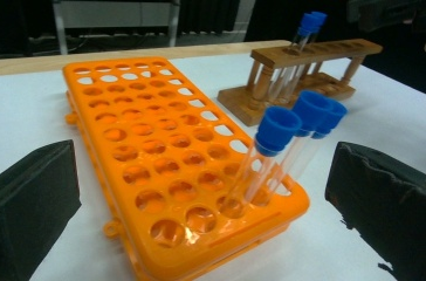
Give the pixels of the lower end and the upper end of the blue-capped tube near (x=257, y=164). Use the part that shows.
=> (x=227, y=217) and (x=288, y=110)
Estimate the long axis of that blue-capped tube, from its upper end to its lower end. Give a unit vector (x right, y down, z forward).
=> (-0.23, 0.70, 0.68)
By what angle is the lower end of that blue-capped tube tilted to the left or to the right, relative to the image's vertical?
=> 29 deg left.
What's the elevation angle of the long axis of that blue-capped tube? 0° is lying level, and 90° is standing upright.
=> 85 deg.
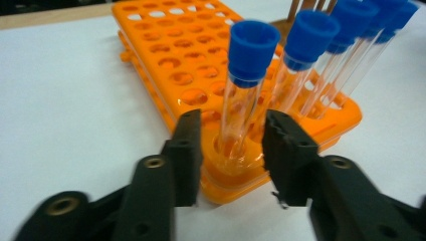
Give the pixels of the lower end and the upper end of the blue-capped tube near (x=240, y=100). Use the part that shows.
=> (x=225, y=173) and (x=256, y=21)
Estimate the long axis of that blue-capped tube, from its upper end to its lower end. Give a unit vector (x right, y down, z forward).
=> (-0.05, 0.63, 0.77)
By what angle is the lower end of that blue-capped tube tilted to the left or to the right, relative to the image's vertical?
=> 12 deg left.
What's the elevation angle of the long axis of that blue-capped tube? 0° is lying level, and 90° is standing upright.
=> 88 deg.
